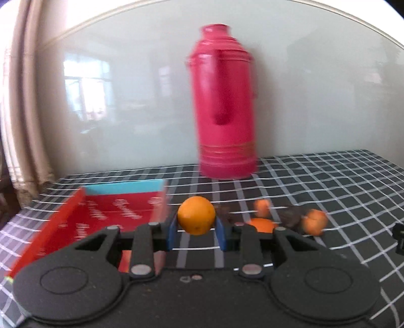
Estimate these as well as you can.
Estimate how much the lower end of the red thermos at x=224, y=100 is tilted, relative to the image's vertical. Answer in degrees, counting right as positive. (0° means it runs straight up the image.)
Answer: 6
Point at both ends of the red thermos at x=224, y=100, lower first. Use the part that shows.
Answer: x=230, y=179 and x=213, y=24
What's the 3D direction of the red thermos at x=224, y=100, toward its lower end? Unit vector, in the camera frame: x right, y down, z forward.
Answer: [0.11, 0.92, 0.37]
